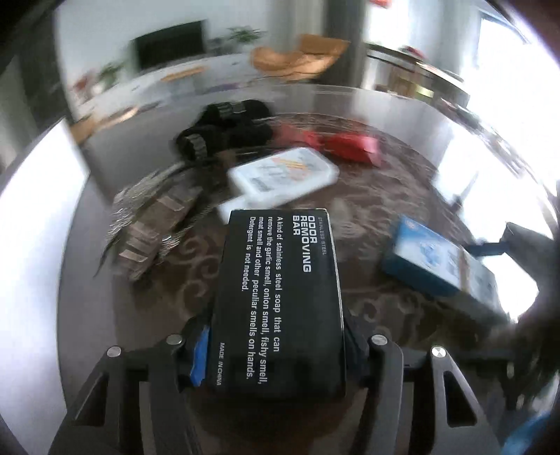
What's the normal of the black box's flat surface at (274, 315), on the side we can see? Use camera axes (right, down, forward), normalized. (-0.01, -0.65, -0.76)
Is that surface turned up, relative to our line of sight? Yep
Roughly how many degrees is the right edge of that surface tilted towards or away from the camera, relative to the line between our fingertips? 3° towards the camera
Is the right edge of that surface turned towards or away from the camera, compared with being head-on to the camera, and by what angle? 2° towards the camera
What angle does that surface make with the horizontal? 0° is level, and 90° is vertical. 4°
